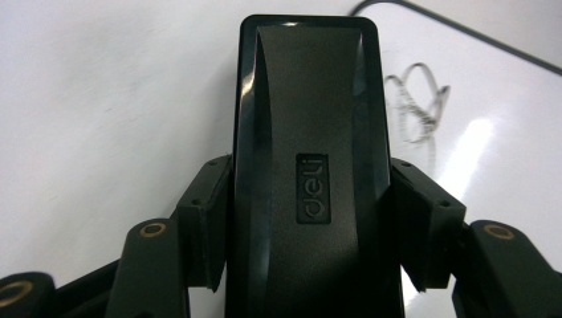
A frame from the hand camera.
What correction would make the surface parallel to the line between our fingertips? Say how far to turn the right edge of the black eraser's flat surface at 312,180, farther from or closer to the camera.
turn it closer to the camera by 1 deg
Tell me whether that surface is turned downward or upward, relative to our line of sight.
upward
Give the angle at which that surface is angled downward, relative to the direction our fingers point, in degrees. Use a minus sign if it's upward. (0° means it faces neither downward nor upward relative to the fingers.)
-33
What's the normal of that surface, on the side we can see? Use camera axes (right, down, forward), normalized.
(0.02, -0.27, -0.96)
